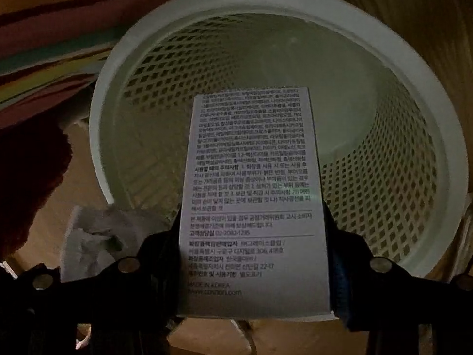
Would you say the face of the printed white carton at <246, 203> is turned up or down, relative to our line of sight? up
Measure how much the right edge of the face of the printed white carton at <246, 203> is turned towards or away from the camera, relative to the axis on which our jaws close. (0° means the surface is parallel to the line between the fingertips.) 5 deg towards
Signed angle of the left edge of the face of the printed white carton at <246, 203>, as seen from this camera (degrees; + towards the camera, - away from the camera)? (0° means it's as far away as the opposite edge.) -6
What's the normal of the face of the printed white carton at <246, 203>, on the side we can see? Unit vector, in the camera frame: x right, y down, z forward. [-0.13, -0.40, -0.91]
